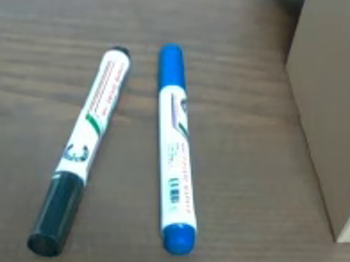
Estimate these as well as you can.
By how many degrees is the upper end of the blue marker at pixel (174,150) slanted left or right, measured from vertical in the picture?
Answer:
2° left
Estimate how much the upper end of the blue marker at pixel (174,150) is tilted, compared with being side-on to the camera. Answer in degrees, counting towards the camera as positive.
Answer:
-45
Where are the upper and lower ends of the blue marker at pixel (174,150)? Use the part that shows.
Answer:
(170,45) and (178,254)
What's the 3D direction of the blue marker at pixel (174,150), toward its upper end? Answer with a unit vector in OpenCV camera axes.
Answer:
x=-0.03, y=-0.70, z=0.71
